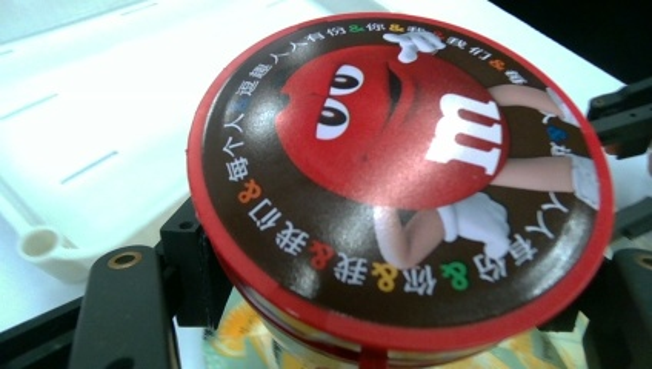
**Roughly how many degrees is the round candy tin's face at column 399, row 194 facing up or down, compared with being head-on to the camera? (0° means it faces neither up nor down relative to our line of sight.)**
29° up

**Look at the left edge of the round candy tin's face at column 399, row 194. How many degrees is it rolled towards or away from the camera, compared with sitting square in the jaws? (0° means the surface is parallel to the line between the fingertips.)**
1° towards

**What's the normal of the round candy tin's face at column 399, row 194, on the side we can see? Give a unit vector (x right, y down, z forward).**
(0.02, -0.51, -0.86)

